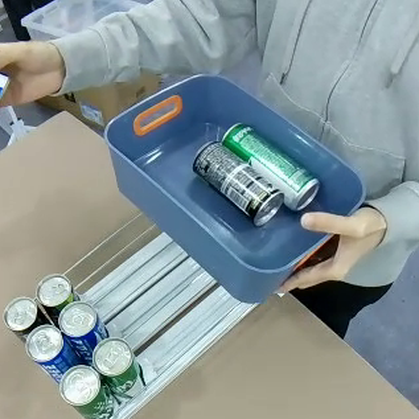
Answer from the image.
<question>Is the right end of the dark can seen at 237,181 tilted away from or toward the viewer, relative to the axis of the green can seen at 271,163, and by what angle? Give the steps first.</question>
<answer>Ends: right 274,213; left 200,150
Axis, left to right (right, down, forward): [0.66, 0.61, -0.43]
Other ends: right 313,199; left 229,128
Other axis, left to right: [0.68, 0.63, -0.38]
Result: 3 deg toward</answer>
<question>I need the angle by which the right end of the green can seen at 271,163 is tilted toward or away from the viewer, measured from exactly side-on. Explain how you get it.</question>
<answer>Ends: right 313,199; left 229,128
Axis, left to right (right, down, forward): [0.68, 0.63, -0.38]
Result: 21 deg toward</answer>
